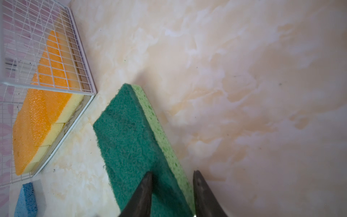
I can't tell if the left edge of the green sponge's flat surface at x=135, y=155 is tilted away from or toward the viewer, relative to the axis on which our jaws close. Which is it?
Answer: Away
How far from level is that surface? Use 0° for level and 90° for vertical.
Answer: 1°
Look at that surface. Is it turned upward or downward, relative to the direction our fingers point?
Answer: Up
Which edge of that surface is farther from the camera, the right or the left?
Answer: The left edge
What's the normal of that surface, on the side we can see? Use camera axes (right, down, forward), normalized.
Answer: (-0.49, -0.03, -0.87)
